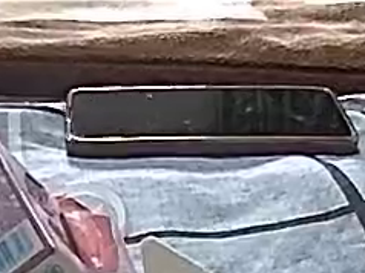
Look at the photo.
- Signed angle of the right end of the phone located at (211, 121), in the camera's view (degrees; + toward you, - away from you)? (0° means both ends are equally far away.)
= -6
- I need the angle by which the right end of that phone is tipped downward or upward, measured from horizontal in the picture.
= 0 deg.
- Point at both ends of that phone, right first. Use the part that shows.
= (358, 124) and (64, 123)
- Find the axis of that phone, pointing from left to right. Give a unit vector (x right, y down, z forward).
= [1.00, 0.00, 0.07]
